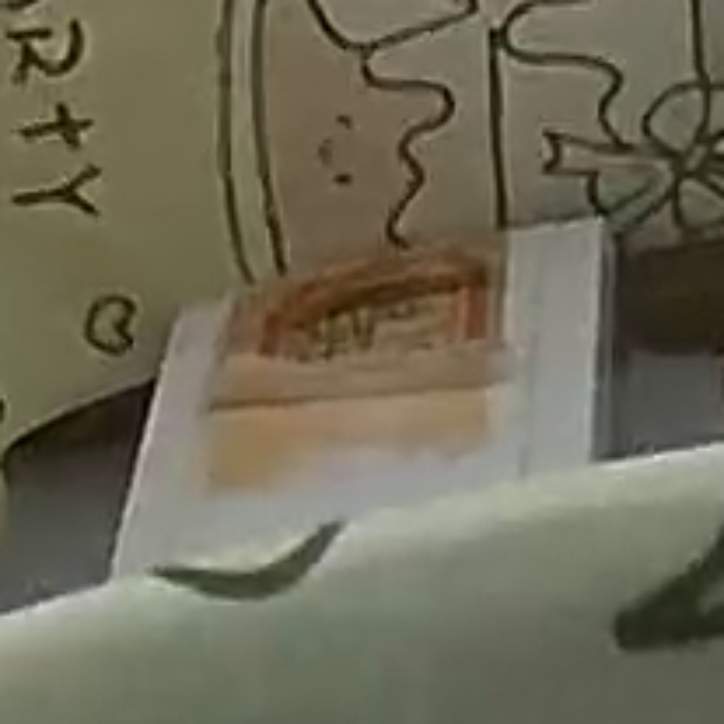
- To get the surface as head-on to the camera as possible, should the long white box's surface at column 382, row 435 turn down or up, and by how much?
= Turn it 53° down
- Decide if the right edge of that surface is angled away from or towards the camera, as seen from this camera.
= Towards the camera
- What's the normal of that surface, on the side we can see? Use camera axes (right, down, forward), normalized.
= x=-0.27, y=-0.79, z=-0.55
